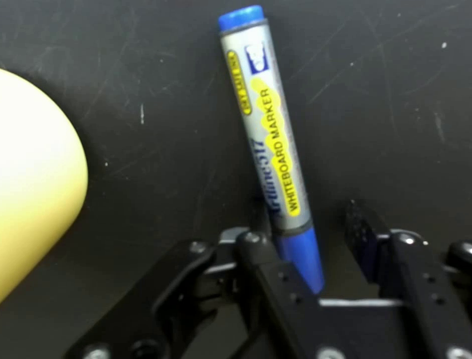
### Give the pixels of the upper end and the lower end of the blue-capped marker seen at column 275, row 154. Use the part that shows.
column 238, row 9 and column 311, row 294

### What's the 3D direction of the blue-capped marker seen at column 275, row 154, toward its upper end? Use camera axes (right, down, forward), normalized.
x=-0.28, y=-0.90, z=-0.35

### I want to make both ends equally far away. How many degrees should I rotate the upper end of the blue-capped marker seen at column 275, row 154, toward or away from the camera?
turn it 21° away from the camera

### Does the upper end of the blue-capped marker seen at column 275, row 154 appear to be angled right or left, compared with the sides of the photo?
left

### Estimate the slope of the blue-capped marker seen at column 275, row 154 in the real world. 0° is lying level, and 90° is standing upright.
1°

